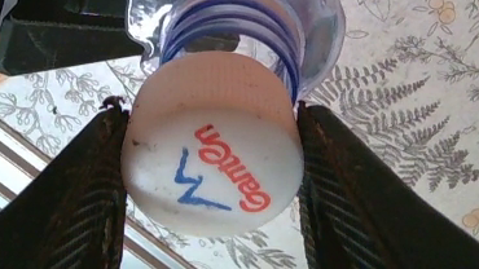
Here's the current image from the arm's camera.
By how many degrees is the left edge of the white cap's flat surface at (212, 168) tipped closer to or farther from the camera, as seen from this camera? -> closer to the camera by 4°
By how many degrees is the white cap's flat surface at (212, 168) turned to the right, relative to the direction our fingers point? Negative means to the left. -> 3
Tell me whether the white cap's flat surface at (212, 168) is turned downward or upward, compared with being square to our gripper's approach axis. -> upward
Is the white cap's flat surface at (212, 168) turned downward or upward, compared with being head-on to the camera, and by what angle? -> downward by 40°
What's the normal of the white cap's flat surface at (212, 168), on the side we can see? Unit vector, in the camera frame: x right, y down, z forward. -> (0.10, 0.60, -0.80)
